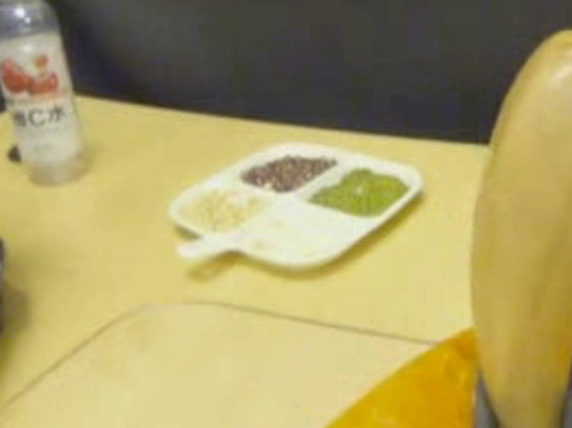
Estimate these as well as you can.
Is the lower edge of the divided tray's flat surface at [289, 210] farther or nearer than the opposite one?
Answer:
nearer
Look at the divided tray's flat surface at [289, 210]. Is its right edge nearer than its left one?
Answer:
yes
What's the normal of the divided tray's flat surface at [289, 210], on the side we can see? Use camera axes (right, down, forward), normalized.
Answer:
[-0.13, -0.85, -0.51]
